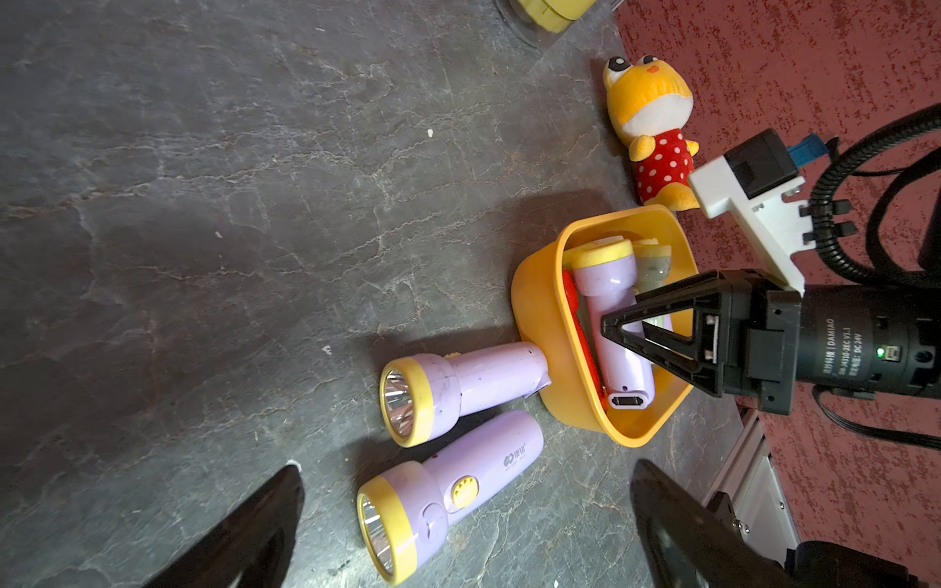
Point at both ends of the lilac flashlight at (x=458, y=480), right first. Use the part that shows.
(x=536, y=422) and (x=367, y=548)

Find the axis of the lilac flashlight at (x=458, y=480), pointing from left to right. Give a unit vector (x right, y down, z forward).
x=0.72, y=-0.16, z=0.68

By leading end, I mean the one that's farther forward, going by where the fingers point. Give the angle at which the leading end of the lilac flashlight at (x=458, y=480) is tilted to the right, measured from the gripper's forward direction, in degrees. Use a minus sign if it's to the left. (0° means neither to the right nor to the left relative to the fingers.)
47

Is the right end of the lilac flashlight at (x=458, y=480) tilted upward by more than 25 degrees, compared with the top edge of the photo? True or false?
true

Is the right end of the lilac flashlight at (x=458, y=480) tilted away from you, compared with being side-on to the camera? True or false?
true

